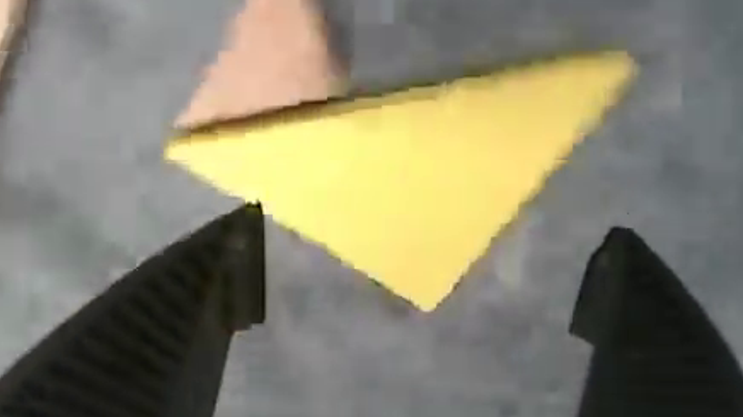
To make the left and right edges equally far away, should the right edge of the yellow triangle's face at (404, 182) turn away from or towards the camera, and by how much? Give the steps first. Normal (right, down, forward): [0.00, 0.44, -0.90]
Result: Turn it 3 degrees towards the camera
